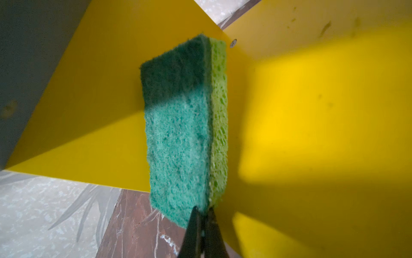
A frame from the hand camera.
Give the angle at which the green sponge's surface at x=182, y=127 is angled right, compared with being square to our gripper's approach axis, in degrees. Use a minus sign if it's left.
-44
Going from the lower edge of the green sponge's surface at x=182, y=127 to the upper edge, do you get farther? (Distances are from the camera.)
No
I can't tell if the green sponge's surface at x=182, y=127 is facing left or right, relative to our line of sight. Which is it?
Left
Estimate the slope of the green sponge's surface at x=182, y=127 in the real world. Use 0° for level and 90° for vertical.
29 degrees
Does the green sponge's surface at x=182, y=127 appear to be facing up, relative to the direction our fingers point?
Yes
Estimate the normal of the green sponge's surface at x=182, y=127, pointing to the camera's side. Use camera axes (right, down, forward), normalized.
(-0.64, 0.11, -0.76)
